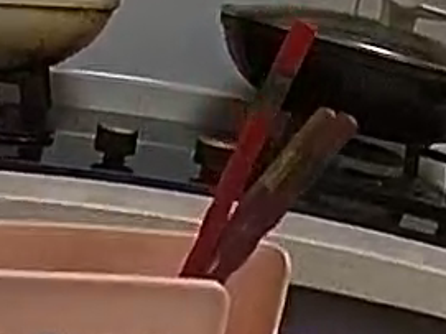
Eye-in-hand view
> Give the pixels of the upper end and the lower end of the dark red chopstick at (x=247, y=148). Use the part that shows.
(x=306, y=21) and (x=190, y=277)
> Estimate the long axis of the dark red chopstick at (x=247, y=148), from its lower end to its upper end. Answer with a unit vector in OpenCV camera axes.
x=0.39, y=-0.92, z=-0.05
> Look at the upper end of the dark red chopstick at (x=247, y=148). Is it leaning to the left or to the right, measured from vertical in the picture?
right
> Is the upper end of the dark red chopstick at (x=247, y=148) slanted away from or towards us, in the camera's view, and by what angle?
towards by 1°
